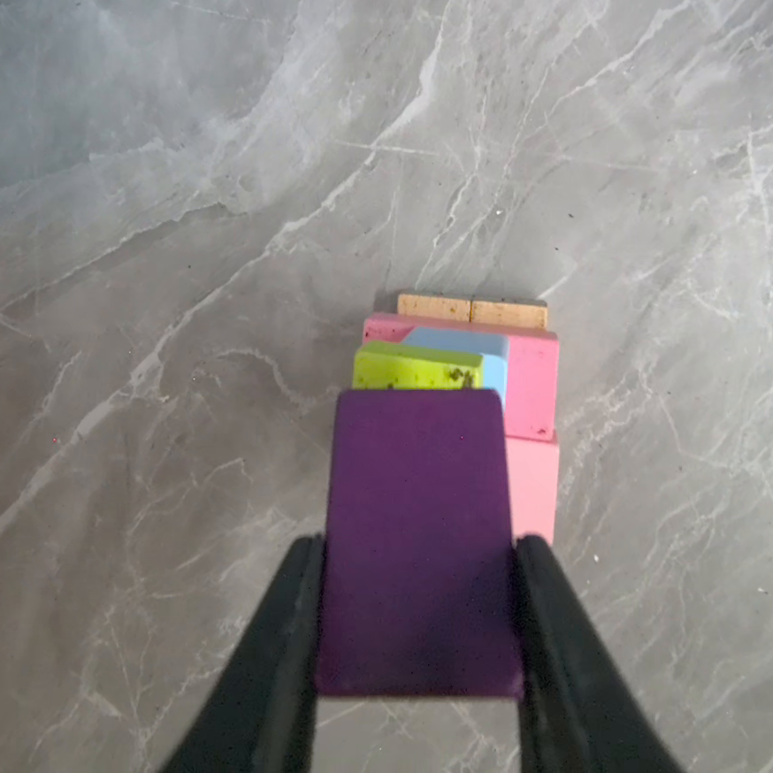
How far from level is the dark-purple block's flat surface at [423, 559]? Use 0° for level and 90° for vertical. 35 deg
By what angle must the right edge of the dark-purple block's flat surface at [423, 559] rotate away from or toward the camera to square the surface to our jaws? turn it away from the camera by 3 deg
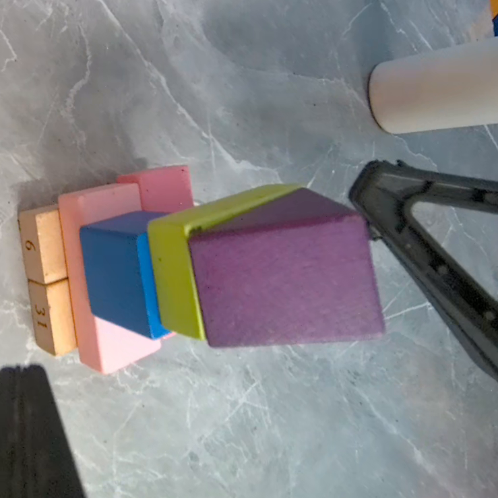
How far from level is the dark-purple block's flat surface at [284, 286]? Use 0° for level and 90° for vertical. 46 deg
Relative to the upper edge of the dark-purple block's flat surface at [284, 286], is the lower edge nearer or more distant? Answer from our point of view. more distant
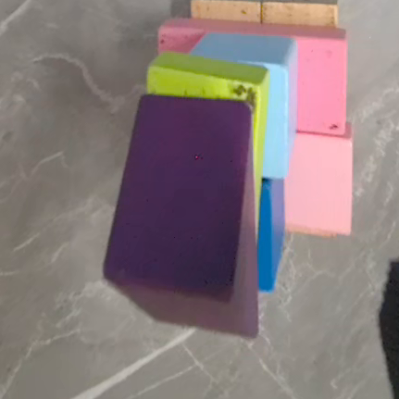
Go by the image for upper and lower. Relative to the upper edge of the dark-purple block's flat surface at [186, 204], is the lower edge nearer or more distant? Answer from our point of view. nearer
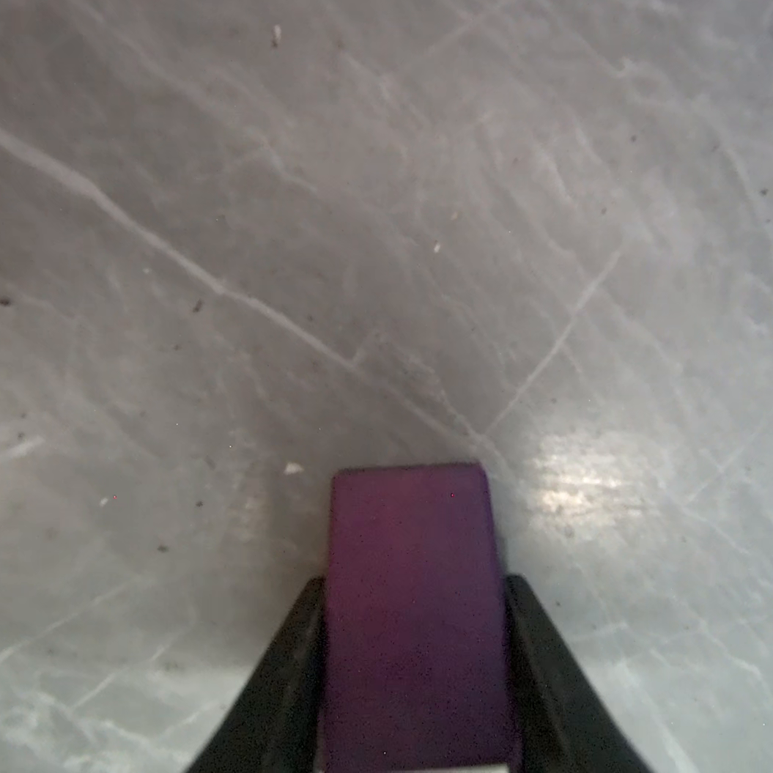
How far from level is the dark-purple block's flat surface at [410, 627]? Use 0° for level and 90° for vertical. 38 deg
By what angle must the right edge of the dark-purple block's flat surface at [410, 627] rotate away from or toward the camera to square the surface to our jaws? turn it away from the camera by 2 deg
